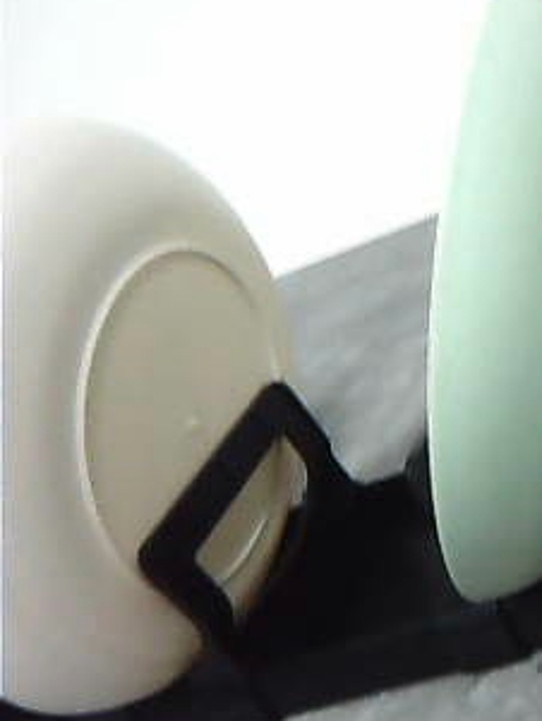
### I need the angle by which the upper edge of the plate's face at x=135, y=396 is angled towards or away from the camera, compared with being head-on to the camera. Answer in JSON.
{"direction": "towards", "degrees": 2}

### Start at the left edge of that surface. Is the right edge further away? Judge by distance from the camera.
Yes.

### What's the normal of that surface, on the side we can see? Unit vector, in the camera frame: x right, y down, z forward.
(0.88, 0.01, -0.47)

